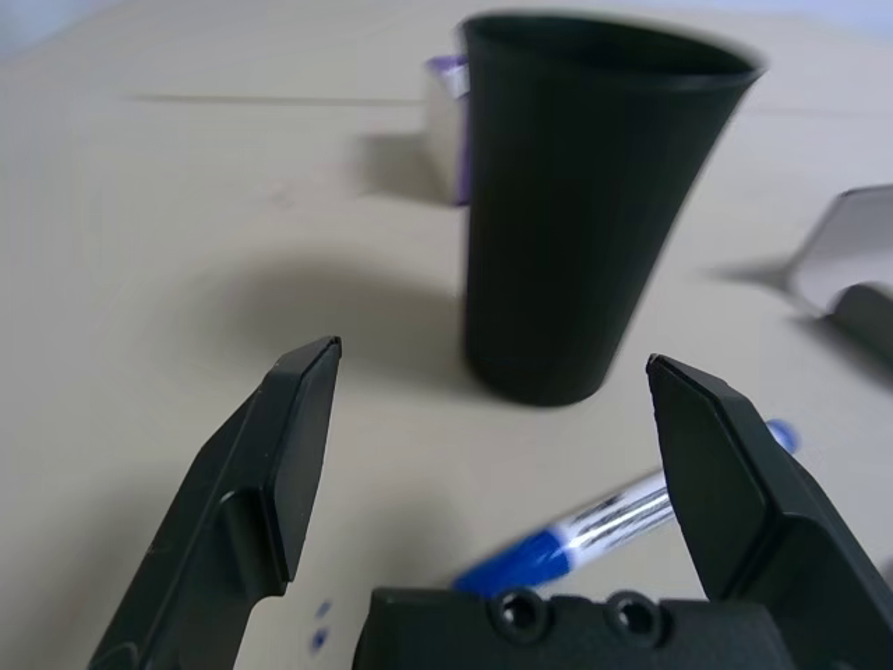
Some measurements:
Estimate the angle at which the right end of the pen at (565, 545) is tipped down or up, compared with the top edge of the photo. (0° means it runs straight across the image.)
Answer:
up by 25°
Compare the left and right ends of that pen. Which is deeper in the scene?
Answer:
right
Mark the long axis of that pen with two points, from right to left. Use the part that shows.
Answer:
(674, 494) and (457, 596)
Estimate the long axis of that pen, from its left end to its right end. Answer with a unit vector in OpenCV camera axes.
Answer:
(0.90, -0.25, 0.35)
